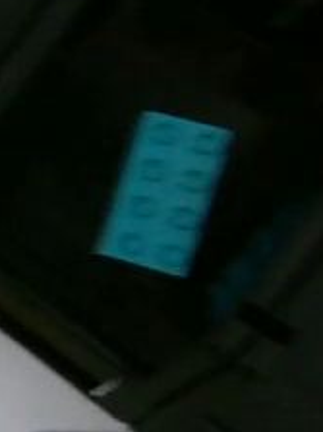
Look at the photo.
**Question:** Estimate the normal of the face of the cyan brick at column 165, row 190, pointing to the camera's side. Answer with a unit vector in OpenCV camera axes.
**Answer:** (0.23, -0.11, -0.97)

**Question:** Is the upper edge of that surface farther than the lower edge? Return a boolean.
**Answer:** True

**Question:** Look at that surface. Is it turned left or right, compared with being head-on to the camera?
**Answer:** Right

